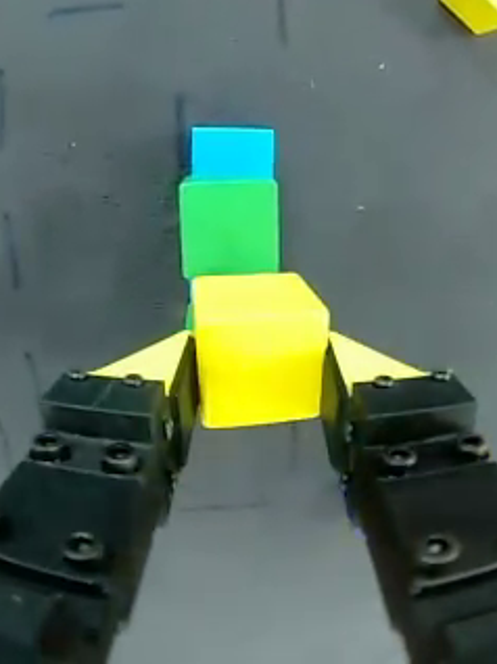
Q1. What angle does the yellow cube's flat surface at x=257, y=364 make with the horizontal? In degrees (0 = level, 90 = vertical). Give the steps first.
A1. Normal (right, down, forward): (0.03, 0.37, -0.93)
Up: (0.10, 0.41, -0.91)
Result: 4 degrees

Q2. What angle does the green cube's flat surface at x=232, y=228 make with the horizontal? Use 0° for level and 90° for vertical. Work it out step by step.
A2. Normal (right, down, forward): (0.09, 0.40, -0.91)
Up: (0.10, 0.41, -0.91)
Result: 1 degree

